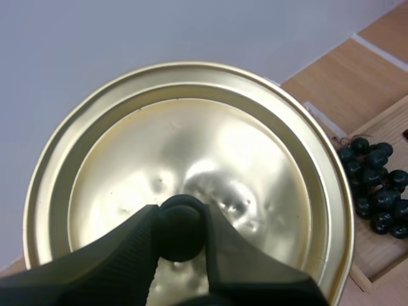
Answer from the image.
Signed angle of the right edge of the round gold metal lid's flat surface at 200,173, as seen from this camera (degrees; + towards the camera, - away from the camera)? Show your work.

Normal (right, down, forward): [-0.07, -0.10, -0.99]
Result: 5

